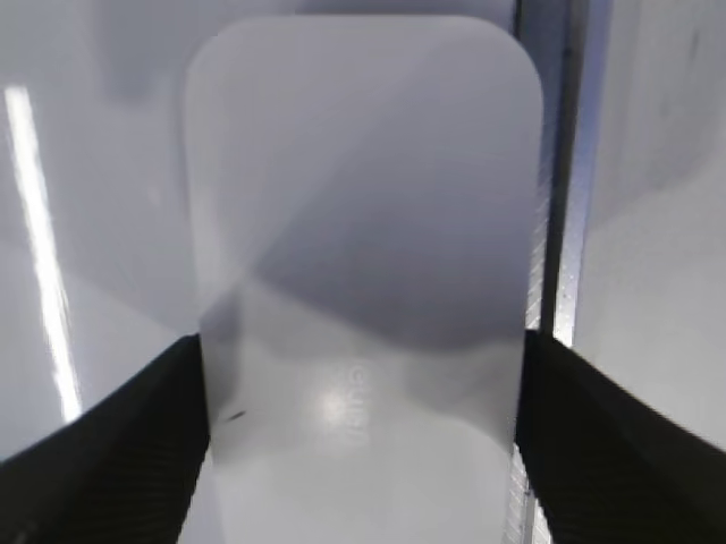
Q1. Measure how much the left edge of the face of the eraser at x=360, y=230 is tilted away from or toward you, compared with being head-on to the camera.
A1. 1° away from me.

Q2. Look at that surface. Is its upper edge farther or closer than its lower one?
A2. Closer.

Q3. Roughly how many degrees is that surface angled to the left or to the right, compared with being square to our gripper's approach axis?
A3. 2° to the left.

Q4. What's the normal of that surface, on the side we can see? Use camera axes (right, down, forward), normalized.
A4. x=-0.01, y=0.30, z=-0.96

